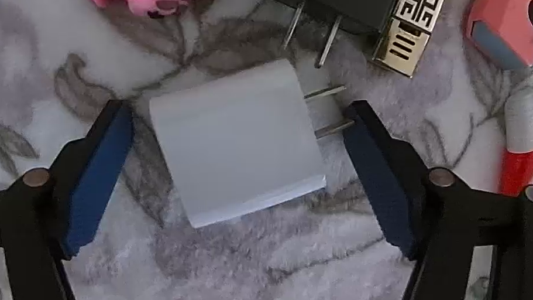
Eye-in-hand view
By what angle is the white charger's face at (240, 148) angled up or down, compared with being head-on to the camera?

13° down

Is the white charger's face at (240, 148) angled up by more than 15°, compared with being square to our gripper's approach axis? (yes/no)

Yes

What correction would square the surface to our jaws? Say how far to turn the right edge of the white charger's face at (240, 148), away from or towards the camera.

Turn it 2° away from the camera

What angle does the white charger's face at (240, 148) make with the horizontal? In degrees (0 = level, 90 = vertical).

2°

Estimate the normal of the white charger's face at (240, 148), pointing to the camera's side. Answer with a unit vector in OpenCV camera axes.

x=0.07, y=0.22, z=-0.97

